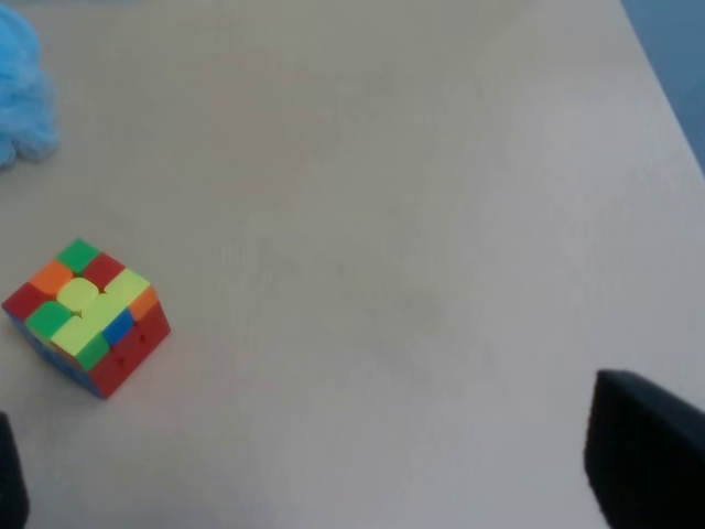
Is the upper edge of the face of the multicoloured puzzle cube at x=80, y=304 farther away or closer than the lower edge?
Farther away

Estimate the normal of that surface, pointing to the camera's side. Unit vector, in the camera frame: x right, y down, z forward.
[0.00, -0.59, -0.81]

